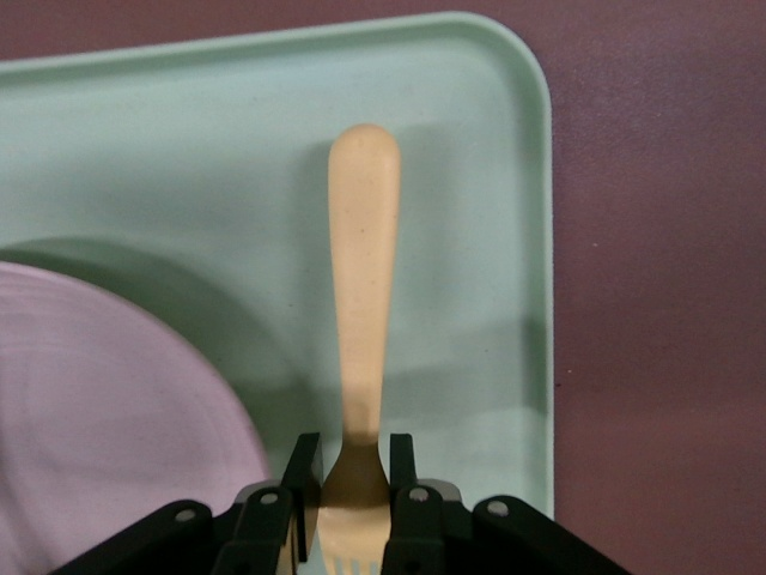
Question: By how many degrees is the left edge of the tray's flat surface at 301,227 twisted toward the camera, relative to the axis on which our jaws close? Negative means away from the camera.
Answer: 0

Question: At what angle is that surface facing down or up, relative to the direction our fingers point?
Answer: 10° down

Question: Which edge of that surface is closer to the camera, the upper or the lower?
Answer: The upper edge

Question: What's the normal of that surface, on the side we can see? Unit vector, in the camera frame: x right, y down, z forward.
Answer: x=0.01, y=0.27, z=-0.96

